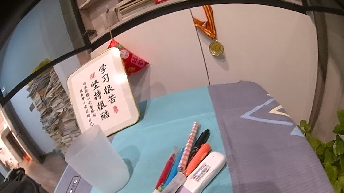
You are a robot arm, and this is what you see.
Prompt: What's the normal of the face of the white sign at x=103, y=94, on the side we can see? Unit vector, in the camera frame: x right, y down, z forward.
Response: x=-0.01, y=-0.10, z=-0.99

